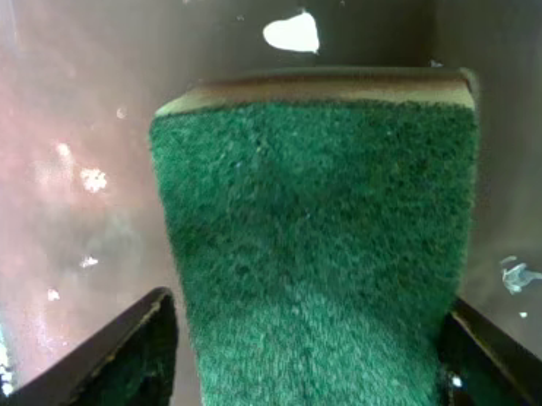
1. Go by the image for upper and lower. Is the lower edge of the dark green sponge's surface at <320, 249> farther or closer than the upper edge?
Farther
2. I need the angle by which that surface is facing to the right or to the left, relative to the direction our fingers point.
7° left
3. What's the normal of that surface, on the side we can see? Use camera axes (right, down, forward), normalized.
(-0.18, 0.37, -0.91)
